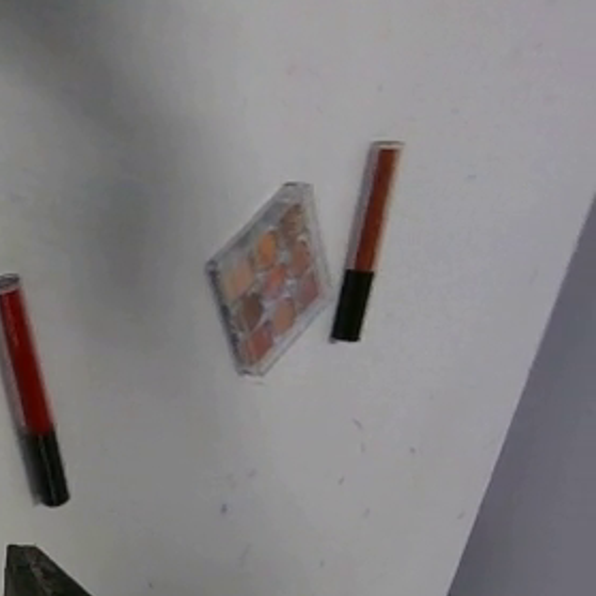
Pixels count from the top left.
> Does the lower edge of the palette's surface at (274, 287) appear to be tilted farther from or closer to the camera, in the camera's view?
Farther
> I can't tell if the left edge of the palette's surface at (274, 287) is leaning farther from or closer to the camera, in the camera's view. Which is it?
Closer
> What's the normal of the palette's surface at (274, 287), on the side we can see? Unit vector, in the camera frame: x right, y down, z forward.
x=0.83, y=0.12, z=-0.54
